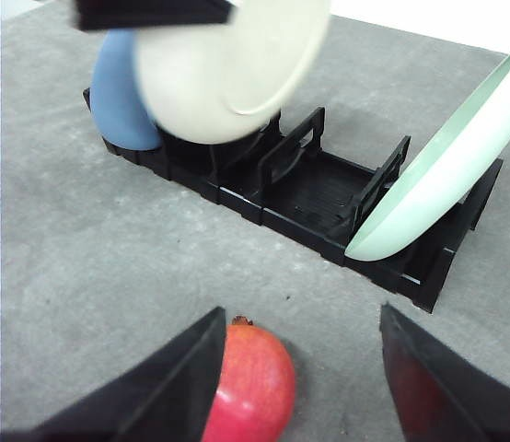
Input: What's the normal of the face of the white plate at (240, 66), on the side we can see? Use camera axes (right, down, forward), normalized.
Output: (0.55, 0.58, -0.60)
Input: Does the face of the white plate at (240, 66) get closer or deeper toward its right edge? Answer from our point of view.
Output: deeper
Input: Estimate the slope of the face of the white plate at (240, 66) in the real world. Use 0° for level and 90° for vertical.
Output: 90°
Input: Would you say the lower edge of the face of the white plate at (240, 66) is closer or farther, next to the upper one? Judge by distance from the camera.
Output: farther
